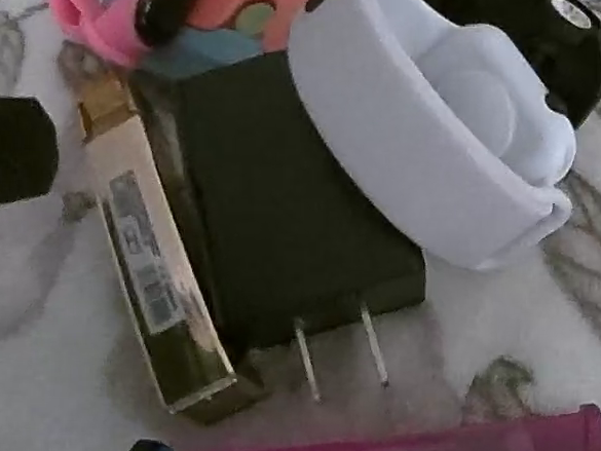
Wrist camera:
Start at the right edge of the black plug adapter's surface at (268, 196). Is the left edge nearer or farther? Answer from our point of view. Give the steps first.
Normal (right, down, forward): (-0.20, -0.29, -0.93)
Result: farther

